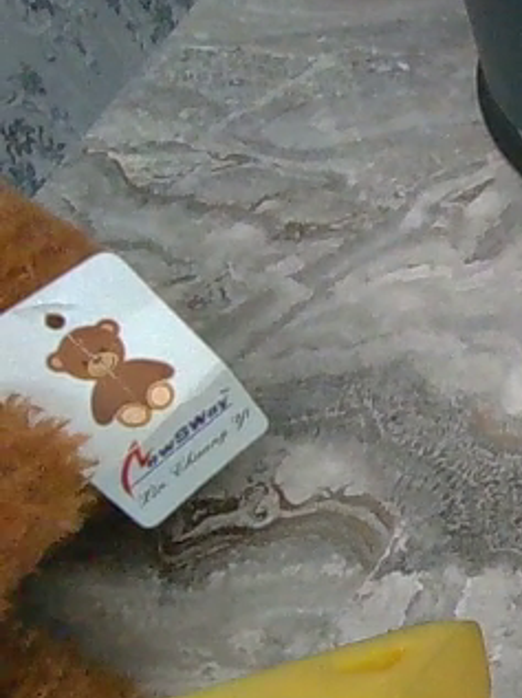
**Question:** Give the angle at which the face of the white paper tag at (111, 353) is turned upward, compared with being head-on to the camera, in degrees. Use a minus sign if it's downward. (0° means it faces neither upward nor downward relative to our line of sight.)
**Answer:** 7

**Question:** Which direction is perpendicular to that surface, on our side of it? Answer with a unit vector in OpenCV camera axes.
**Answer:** [0.16, -0.13, -0.98]

